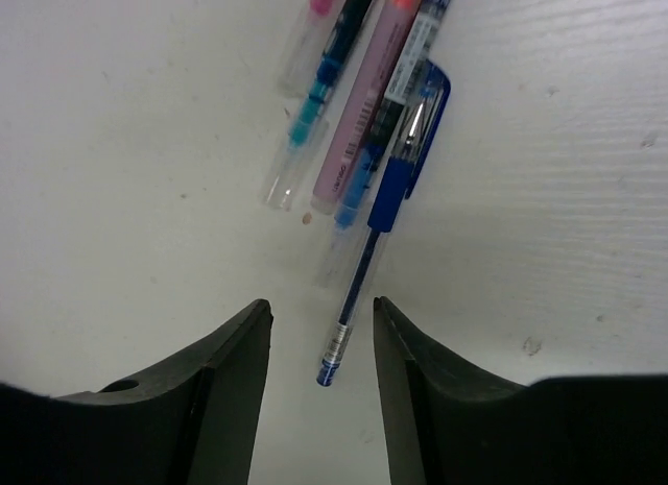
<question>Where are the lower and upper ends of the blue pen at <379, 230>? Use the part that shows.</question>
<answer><320, 384> and <441, 66></answer>
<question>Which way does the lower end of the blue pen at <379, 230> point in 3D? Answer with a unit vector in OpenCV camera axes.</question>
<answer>x=-0.29, y=0.87, z=0.40</answer>
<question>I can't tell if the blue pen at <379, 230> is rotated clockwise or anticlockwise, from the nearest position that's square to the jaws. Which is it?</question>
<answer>Clockwise</answer>
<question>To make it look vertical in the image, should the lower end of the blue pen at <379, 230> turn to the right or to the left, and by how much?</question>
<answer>Turn it 21° to the right</answer>
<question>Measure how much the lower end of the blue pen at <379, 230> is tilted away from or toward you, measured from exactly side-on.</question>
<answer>24° away from me</answer>
